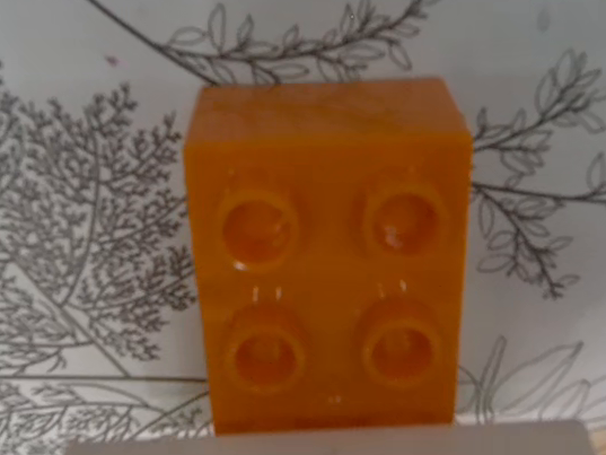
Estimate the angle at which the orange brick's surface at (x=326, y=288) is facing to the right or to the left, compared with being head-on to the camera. to the right by 3°
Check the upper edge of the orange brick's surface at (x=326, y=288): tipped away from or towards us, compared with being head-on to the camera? towards us
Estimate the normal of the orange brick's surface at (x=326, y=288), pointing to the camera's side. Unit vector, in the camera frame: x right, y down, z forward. x=0.01, y=0.41, z=-0.91
